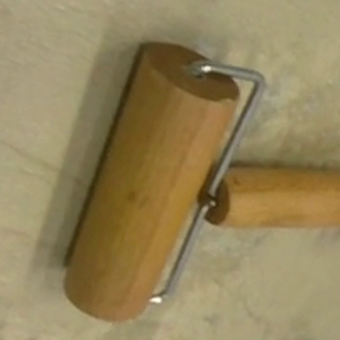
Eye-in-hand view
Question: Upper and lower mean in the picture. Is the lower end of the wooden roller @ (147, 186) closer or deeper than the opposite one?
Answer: Deeper

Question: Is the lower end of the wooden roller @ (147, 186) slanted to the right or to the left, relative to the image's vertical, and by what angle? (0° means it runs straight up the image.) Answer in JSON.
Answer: {"direction": "left", "degrees": 22}

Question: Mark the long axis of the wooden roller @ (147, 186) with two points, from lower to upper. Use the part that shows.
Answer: (95, 316) and (200, 55)

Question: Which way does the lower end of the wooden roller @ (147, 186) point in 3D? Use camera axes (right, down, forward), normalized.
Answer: x=-0.33, y=0.78, z=0.53

